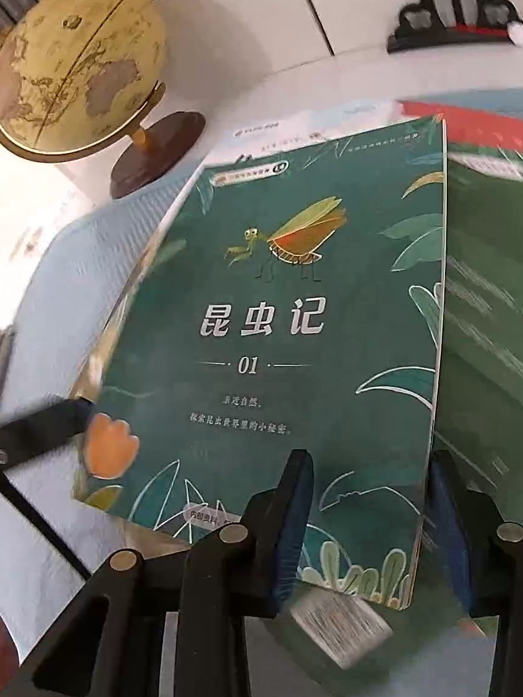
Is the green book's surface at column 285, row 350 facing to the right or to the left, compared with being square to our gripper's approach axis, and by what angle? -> left by 21 degrees
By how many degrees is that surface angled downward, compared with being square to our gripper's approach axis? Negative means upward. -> -37
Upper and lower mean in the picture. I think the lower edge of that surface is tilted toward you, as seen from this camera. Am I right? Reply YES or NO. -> YES
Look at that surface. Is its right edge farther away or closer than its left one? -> closer
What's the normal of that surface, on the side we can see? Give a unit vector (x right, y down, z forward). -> x=-0.52, y=-0.40, z=-0.76
